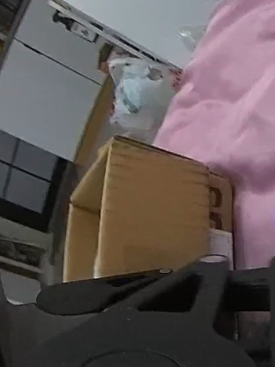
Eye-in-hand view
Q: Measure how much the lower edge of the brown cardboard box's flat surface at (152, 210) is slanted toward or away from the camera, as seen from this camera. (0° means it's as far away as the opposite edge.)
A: 17° toward the camera
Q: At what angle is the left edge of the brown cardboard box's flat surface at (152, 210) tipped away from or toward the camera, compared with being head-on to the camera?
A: 16° toward the camera
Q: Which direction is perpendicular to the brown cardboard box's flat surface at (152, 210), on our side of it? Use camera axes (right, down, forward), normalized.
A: x=0.24, y=-0.34, z=-0.91
